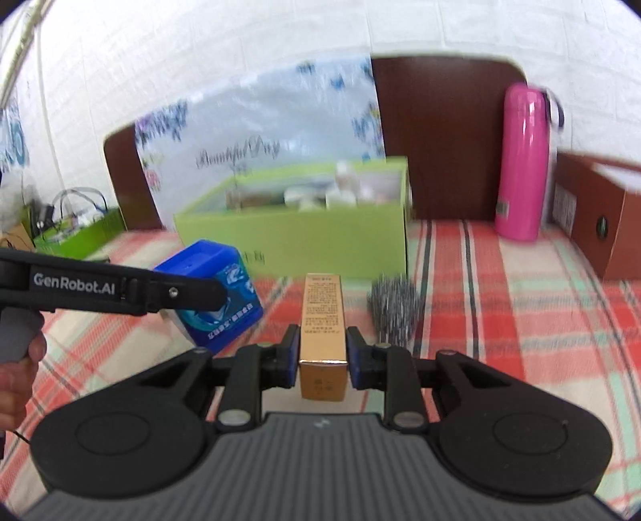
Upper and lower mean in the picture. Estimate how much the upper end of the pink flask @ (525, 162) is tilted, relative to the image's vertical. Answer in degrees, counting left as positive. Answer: -6
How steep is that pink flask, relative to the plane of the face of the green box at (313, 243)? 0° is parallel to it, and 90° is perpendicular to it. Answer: 13 deg
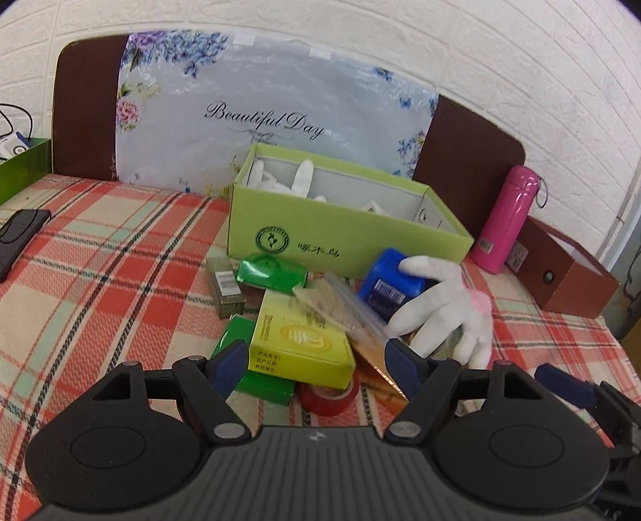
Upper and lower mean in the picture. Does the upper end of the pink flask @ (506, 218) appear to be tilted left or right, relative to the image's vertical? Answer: right
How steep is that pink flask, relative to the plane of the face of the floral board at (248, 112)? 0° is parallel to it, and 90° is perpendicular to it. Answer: 8 deg
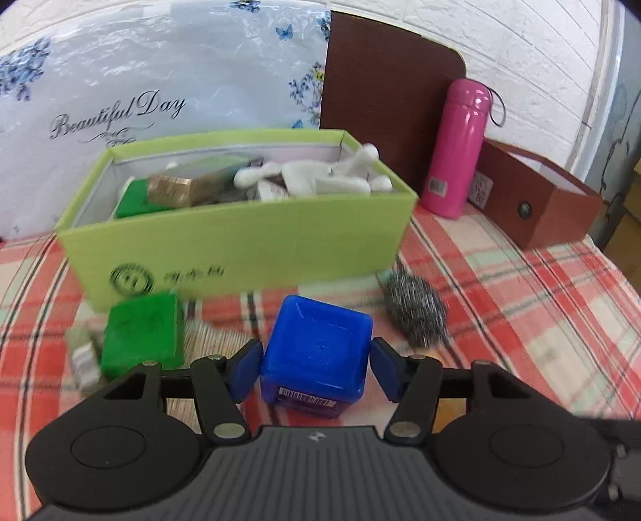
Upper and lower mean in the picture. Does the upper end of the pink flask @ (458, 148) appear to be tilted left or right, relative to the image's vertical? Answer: right
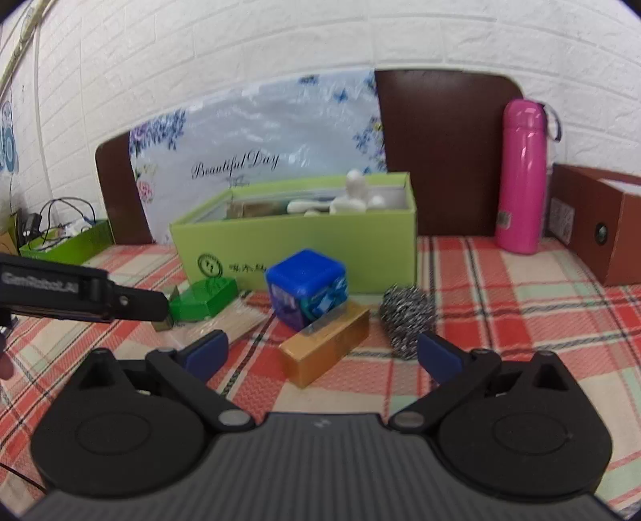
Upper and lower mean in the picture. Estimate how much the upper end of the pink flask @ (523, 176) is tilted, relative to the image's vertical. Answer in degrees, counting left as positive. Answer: -2
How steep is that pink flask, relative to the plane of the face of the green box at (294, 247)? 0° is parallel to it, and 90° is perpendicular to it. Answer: 15 deg
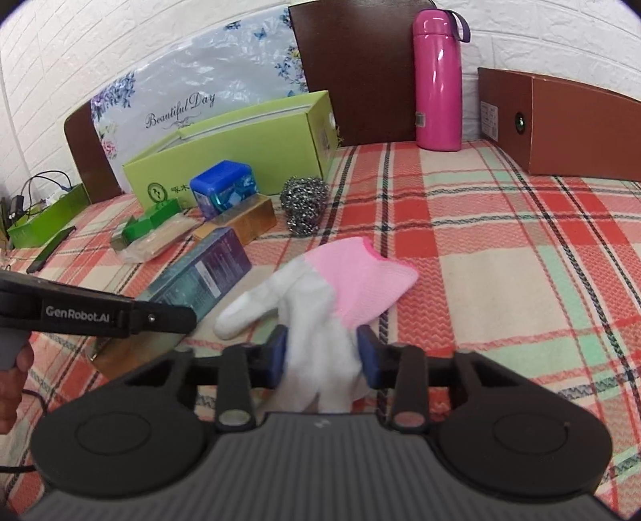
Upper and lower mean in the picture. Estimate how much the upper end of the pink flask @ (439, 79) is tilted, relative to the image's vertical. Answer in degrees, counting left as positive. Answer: -1
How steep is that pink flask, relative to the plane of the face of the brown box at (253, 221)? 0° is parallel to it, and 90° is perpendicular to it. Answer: 5 deg
